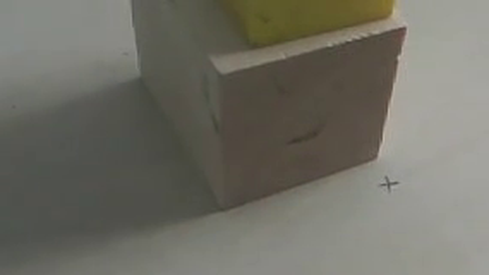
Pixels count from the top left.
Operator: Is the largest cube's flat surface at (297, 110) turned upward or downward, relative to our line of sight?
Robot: Down.
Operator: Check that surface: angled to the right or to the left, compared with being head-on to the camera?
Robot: Right.
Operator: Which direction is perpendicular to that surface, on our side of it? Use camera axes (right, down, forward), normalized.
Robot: (0.42, 0.71, -0.57)
